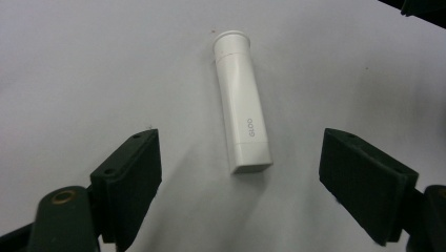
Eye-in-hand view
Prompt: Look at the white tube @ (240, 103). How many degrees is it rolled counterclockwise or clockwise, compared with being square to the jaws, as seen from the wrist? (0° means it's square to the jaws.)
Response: 8° counterclockwise

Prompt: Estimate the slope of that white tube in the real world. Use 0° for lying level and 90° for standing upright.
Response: 3°

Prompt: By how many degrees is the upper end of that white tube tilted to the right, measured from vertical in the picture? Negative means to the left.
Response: -9

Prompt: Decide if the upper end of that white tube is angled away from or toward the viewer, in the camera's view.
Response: away from the viewer

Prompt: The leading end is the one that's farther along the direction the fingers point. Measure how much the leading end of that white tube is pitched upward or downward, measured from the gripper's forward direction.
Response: 48° upward

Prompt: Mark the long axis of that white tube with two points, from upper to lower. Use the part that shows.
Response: (228, 31) and (251, 172)

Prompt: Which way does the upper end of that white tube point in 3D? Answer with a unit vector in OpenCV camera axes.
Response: x=-0.11, y=-0.91, z=0.41

